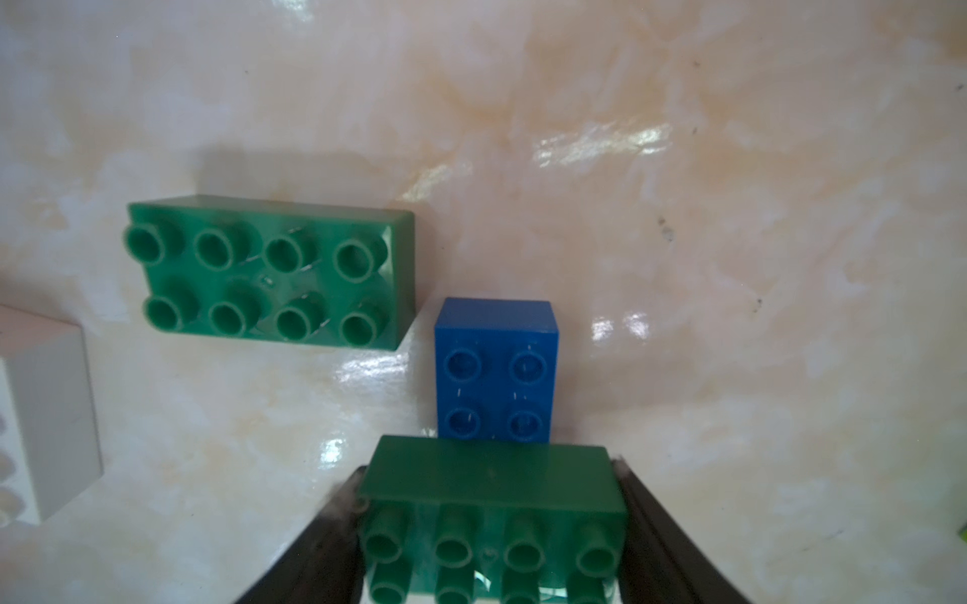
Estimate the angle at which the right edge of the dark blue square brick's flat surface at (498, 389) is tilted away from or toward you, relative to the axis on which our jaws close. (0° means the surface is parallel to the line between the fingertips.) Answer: 1 degree toward
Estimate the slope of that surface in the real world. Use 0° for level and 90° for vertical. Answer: 1 degree
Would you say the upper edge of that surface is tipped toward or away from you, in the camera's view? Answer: Toward
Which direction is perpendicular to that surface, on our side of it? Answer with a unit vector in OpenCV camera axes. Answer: (-0.03, 0.34, -0.94)
